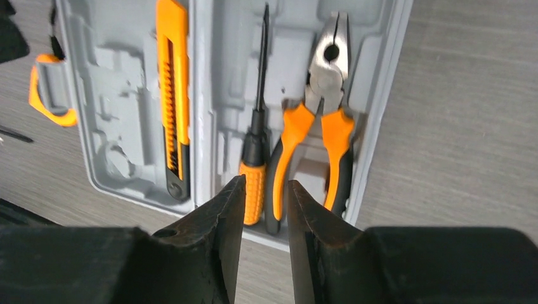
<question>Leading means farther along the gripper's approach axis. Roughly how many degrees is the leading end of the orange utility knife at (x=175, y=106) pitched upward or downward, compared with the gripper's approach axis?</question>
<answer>62 degrees up</answer>
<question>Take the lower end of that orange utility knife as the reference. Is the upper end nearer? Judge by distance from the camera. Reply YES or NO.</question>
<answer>YES</answer>
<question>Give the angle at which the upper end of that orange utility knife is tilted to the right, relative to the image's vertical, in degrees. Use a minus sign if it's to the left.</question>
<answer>-3</answer>
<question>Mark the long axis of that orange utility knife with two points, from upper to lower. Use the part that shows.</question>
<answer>(x=171, y=0) and (x=180, y=201)</answer>
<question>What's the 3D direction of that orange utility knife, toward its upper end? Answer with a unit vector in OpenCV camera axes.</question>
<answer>[0.08, -0.92, -0.38]</answer>
